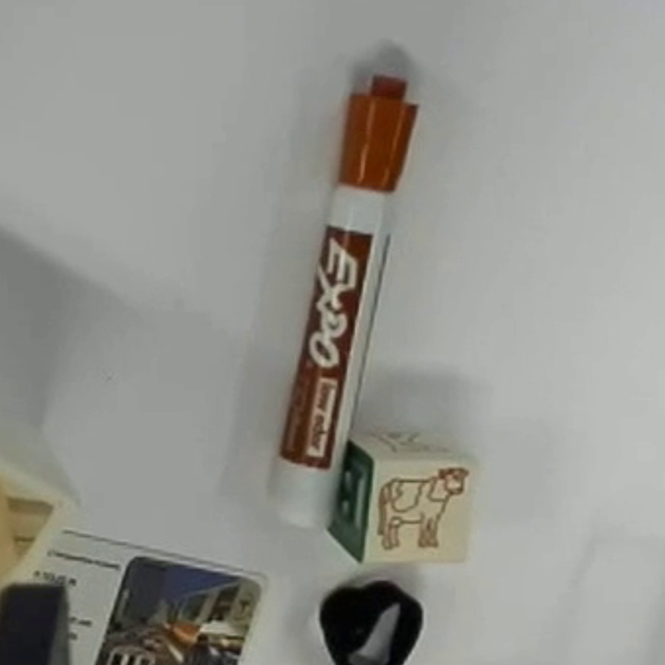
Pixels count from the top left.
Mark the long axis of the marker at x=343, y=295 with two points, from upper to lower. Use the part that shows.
x=392, y=55 and x=296, y=525
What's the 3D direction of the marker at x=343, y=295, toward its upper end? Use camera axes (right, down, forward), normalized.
[0.20, -0.97, -0.13]
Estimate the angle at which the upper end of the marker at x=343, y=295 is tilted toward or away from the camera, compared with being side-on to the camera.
Toward by 6°
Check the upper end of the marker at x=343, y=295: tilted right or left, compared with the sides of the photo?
Right
